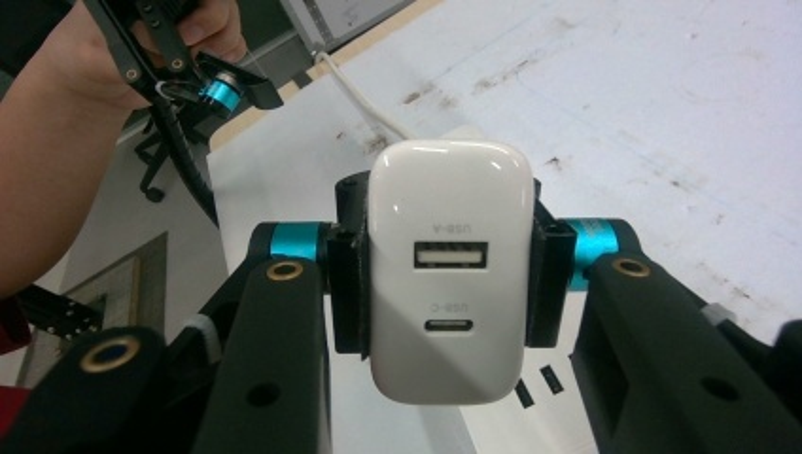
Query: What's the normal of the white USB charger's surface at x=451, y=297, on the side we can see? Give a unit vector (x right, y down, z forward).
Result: (0.00, 0.18, -0.98)
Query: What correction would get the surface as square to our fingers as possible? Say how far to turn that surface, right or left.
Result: turn it 1 deg right
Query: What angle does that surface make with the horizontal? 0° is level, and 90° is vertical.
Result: 52 deg
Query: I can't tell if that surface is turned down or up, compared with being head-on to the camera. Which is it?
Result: down
